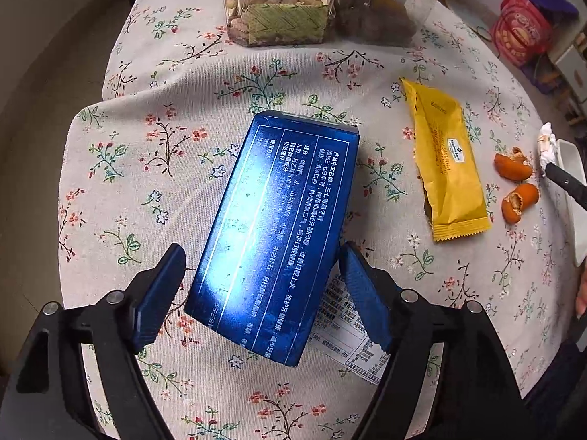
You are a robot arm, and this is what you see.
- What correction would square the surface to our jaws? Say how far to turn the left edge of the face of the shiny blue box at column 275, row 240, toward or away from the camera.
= turn it toward the camera by 14 degrees
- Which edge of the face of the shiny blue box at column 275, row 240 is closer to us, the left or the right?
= the right edge
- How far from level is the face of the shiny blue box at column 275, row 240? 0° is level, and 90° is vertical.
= 13 degrees
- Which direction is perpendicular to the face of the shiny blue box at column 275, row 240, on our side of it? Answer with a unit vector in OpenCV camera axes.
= [-0.11, -0.17, -0.98]
